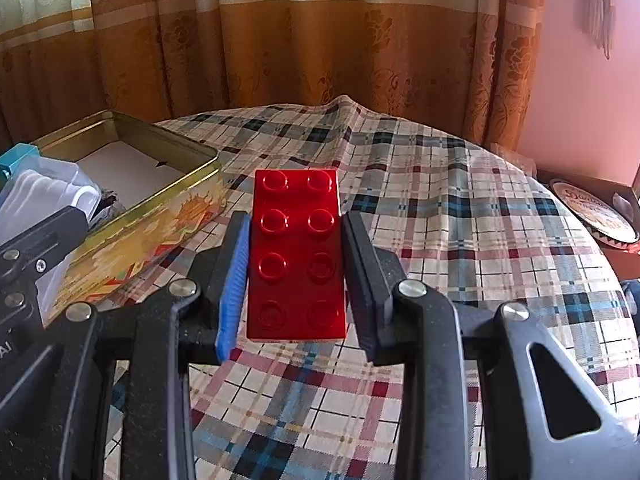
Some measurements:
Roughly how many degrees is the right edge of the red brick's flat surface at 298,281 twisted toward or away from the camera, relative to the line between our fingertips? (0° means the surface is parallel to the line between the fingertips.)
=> Toward by 3°.
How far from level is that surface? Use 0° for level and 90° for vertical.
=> 36°.
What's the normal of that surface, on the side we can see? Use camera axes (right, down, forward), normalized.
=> [0.03, -0.16, -0.99]
